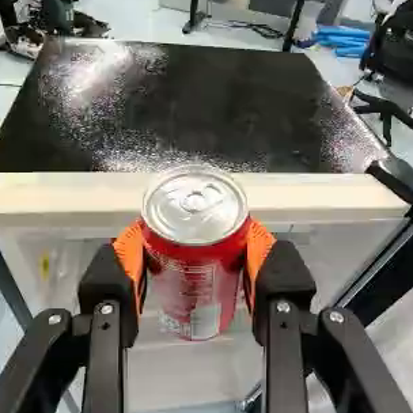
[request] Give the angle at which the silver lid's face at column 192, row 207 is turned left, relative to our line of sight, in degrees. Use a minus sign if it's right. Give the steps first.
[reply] Normal (right, down, forward): [0.07, -0.58, -0.81]
Result: -2
